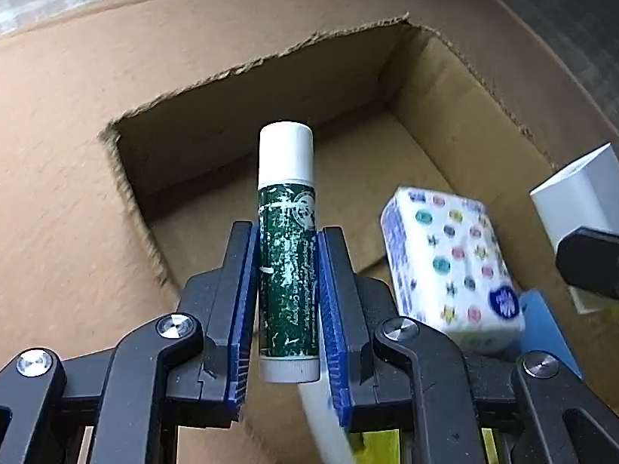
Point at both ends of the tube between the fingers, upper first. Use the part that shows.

287,121 and 288,383

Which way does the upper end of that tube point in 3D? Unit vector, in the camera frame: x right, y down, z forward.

[-0.02, -0.98, 0.20]

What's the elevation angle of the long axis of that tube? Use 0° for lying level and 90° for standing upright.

10 degrees

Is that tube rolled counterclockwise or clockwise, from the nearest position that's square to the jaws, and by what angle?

0 degrees

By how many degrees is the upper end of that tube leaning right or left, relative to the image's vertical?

0 degrees

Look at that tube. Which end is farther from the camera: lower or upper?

the upper end

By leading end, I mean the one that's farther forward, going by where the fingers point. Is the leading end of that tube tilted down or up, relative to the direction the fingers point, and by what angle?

49 degrees up

